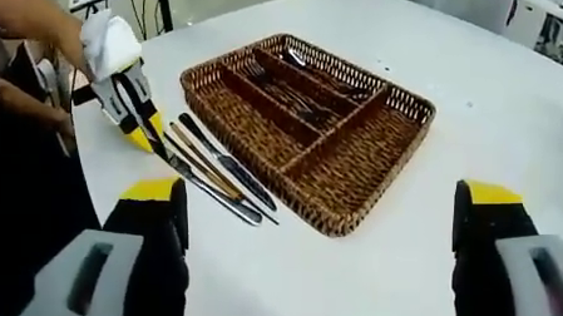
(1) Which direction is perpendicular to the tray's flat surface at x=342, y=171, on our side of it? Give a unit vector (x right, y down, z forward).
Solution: (-0.02, -0.60, -0.80)
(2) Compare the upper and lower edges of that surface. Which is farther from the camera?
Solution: Upper
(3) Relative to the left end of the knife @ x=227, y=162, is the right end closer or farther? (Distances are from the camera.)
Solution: Closer
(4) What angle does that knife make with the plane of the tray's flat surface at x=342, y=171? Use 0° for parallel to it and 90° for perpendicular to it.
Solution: 0 degrees
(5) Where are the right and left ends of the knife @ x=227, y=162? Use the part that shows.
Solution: x=278, y=206 and x=180, y=115
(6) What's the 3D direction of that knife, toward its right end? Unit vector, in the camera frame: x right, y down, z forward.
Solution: (0.73, 0.54, -0.42)
